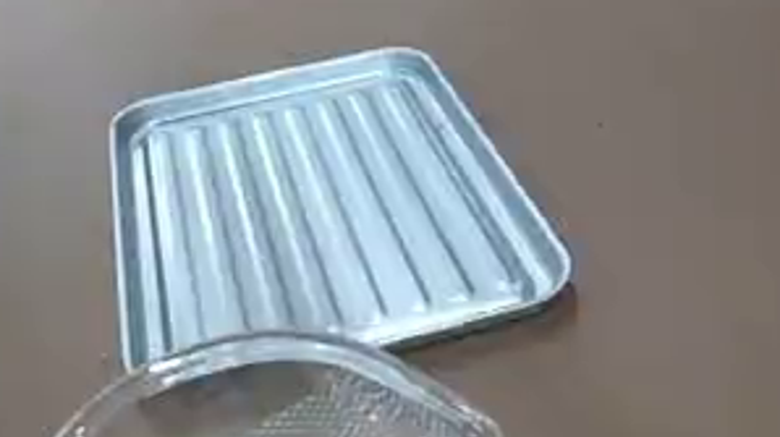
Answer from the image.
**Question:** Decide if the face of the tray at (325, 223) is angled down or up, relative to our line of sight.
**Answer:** Up.

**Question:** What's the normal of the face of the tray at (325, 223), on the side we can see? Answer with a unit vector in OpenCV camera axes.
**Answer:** [-0.12, -0.80, -0.59]

